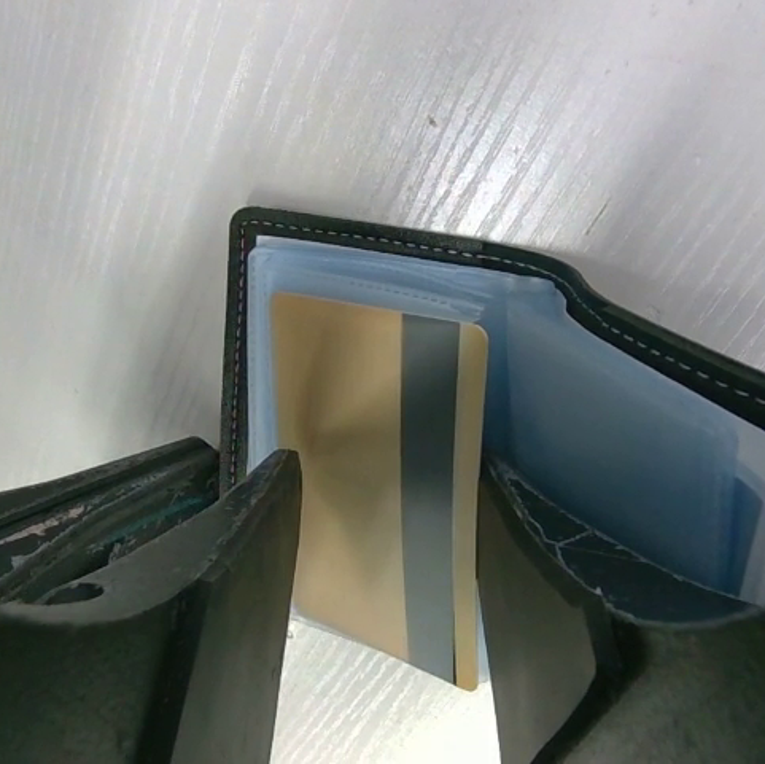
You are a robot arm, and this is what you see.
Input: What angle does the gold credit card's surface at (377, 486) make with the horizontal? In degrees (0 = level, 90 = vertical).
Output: 7 deg.
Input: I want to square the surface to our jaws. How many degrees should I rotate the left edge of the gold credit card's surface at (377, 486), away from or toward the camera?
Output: Turn it 29 deg toward the camera.
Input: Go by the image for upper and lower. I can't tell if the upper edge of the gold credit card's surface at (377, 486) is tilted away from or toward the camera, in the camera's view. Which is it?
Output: Toward.
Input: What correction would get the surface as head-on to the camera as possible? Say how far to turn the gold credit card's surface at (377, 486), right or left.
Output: Turn it 33 deg right.
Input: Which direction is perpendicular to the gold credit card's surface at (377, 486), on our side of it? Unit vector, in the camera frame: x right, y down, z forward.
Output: [-0.49, 0.28, -0.82]
